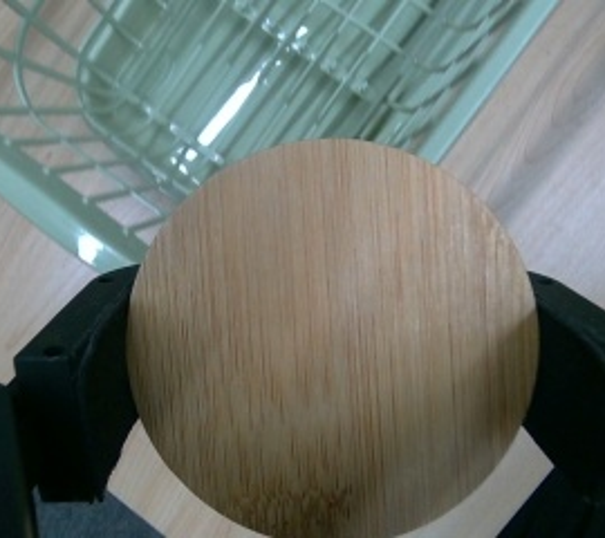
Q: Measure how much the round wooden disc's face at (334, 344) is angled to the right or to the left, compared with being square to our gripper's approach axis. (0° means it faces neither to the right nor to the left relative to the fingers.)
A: to the left by 3°
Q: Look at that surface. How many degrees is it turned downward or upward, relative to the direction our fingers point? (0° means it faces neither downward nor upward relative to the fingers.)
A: upward by 14°
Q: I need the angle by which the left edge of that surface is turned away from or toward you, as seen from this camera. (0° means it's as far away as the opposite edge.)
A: toward me by 5°
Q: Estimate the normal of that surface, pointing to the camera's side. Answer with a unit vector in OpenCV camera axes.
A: x=0.02, y=0.05, z=-1.00
